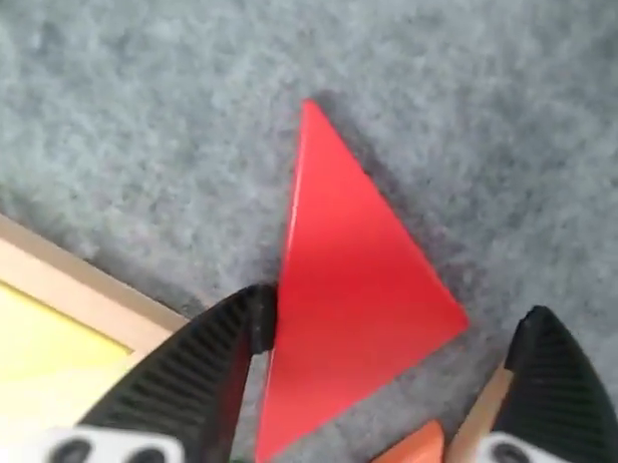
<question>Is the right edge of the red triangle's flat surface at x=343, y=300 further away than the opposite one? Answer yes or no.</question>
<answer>yes</answer>
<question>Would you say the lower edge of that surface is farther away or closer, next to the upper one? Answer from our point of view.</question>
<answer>farther away</answer>
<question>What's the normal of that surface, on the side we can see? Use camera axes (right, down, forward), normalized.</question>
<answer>[0.09, 0.37, -0.93]</answer>
